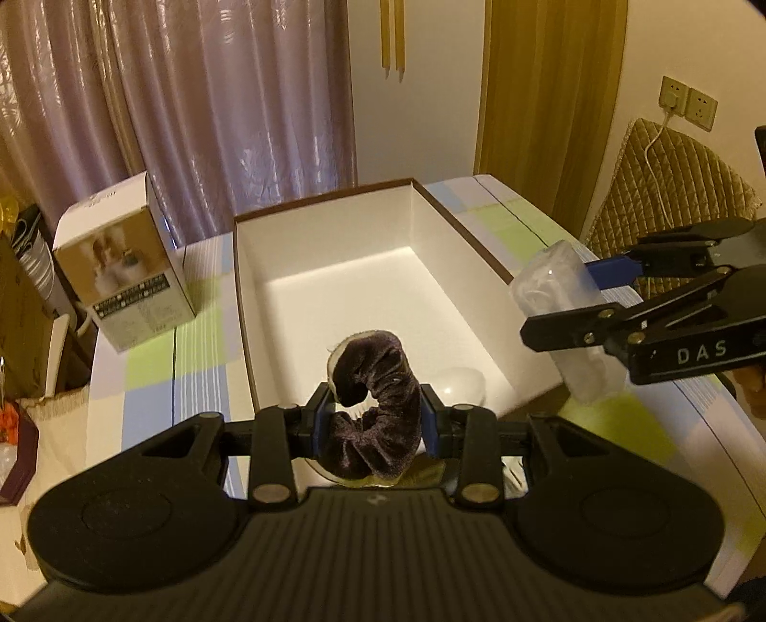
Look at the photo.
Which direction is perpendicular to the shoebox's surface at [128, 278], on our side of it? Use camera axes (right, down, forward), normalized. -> (0.56, 0.60, -0.57)
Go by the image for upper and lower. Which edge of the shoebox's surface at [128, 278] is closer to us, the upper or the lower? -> Upper.
